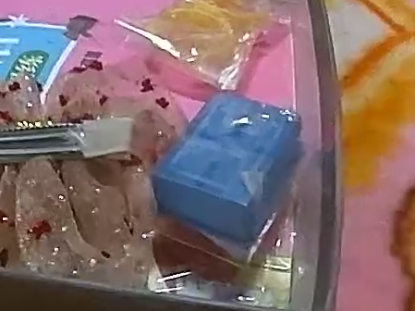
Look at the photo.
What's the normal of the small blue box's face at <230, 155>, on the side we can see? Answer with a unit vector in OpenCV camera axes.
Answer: x=-0.02, y=-0.73, z=-0.69
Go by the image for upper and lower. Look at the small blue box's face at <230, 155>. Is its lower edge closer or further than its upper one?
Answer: Closer
